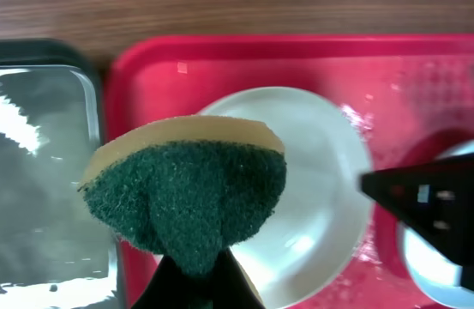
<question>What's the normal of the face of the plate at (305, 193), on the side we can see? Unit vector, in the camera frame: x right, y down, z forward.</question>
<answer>x=0.34, y=0.16, z=-0.93</answer>
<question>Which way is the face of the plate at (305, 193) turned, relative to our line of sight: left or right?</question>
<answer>Right</answer>
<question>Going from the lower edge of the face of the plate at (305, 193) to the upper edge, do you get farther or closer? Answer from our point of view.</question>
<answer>Closer</answer>
